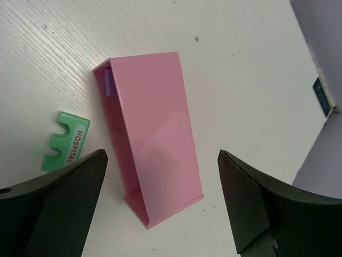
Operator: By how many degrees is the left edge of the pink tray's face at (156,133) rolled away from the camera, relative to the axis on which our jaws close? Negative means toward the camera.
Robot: -31
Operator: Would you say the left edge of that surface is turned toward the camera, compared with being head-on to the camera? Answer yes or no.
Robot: yes
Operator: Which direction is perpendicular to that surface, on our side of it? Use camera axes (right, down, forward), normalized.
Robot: [0.52, 0.10, -0.85]
